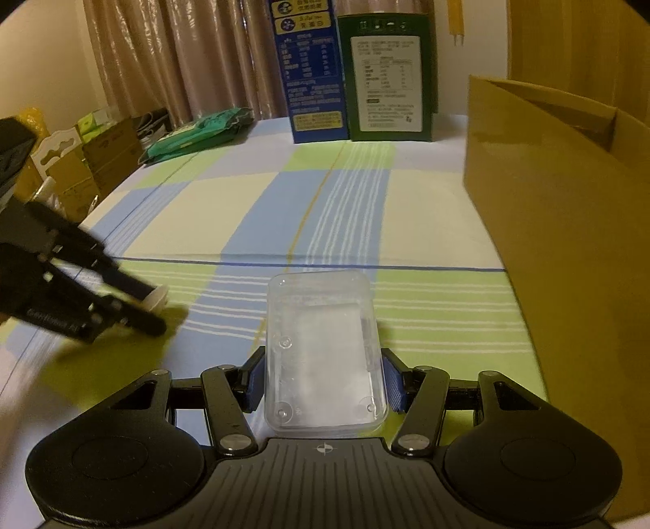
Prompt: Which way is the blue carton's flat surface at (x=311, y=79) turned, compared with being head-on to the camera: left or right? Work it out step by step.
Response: Normal (right, down, forward): x=-0.14, y=0.68, z=-0.72
Result: Left

